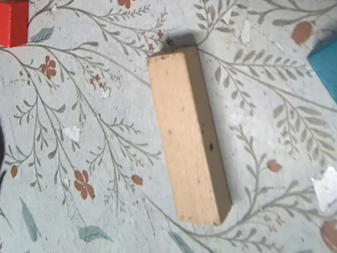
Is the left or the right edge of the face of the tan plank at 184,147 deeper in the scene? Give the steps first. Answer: Normal (right, down, forward): x=-0.53, y=0.38, z=-0.76
Result: the left edge
